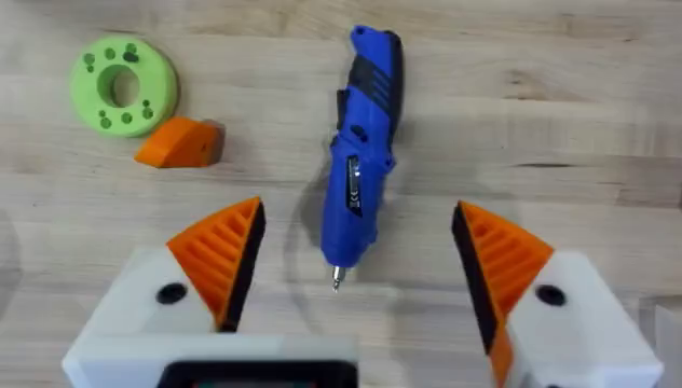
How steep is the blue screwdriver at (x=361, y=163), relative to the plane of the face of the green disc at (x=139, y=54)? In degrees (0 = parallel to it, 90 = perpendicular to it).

3 degrees.

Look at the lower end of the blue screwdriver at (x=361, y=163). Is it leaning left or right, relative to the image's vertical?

Left.

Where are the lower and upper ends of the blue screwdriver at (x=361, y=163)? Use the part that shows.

(x=338, y=291) and (x=385, y=29)

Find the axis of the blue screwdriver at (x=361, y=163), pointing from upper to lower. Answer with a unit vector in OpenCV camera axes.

[-0.17, 0.98, 0.03]

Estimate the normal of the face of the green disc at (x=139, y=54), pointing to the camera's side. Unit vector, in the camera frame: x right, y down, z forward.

[-0.04, 0.08, -1.00]

